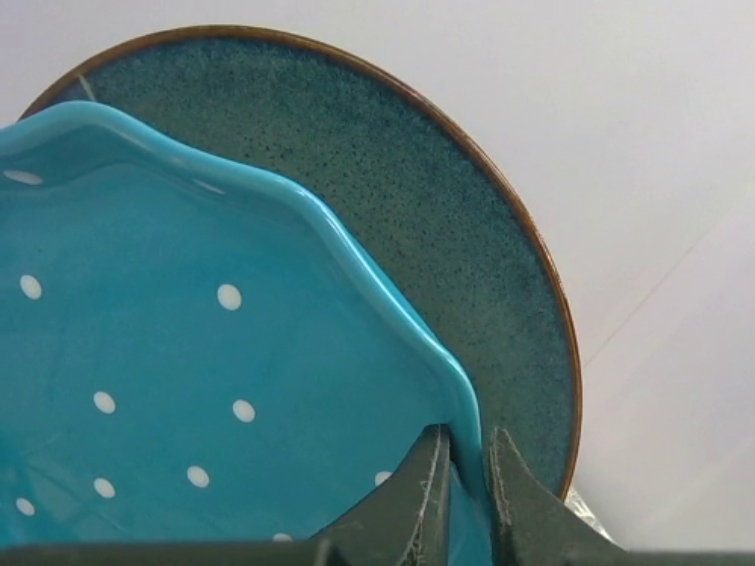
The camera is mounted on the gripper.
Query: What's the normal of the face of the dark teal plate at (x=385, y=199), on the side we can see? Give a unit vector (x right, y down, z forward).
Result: x=-0.34, y=0.20, z=-0.92
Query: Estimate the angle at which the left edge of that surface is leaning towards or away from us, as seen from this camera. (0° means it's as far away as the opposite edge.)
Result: 19 deg away from us
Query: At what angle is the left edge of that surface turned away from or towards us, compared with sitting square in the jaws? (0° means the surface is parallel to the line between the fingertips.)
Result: 11 deg away from us
